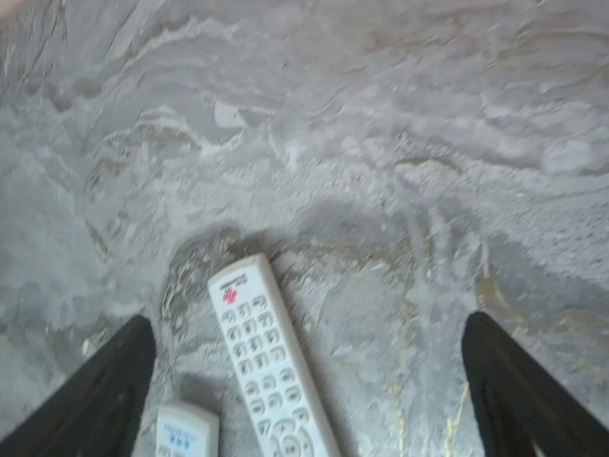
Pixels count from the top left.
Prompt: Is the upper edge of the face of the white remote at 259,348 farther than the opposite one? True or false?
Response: False.

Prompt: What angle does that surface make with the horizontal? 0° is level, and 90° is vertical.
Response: 5°.

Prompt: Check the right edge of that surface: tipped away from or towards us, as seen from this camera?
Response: Towards.

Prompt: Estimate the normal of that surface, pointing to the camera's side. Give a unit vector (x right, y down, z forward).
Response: [-0.37, 0.18, -0.91]

